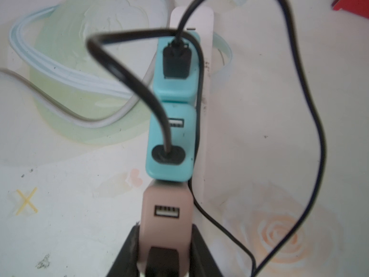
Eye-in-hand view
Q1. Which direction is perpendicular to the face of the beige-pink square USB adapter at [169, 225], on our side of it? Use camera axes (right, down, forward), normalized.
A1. (0.10, -0.29, -0.95)

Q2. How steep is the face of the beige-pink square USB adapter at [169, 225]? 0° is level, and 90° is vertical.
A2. 9 degrees

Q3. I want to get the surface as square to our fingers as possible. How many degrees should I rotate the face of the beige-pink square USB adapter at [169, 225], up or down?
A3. Turn it 43 degrees down

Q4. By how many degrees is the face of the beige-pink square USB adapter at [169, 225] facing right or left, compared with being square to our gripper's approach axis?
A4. 2 degrees left

